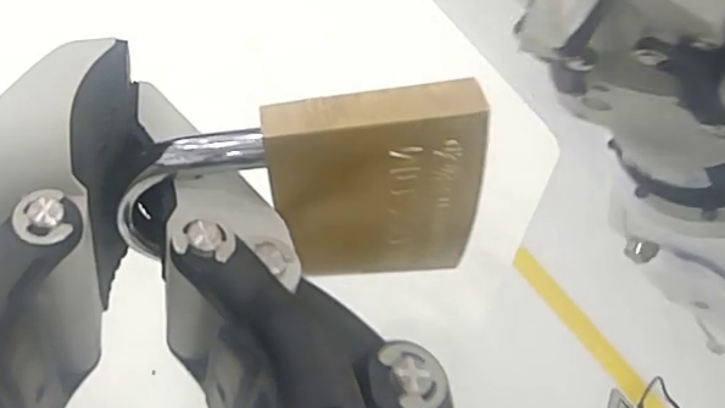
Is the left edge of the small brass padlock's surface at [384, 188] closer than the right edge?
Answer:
Yes.
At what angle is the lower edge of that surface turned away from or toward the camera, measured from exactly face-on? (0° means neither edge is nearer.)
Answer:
37 degrees away from the camera.
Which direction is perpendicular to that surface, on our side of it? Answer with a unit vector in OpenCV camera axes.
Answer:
(0.18, 0.62, -0.77)
